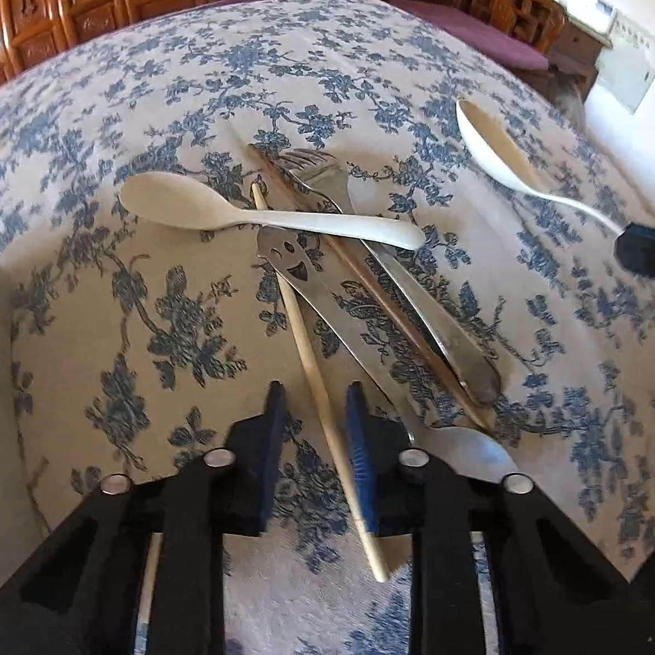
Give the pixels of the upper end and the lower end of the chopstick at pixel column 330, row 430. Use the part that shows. column 281, row 274 and column 382, row 582
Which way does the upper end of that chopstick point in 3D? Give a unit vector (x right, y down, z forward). [-0.31, -0.88, 0.36]
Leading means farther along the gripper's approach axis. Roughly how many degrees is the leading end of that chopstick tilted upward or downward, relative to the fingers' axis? Up by 48 degrees
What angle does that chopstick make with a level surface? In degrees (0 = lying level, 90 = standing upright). 0 degrees
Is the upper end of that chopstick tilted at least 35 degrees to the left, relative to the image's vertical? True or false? False
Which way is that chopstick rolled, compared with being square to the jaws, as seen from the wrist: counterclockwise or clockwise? CCW
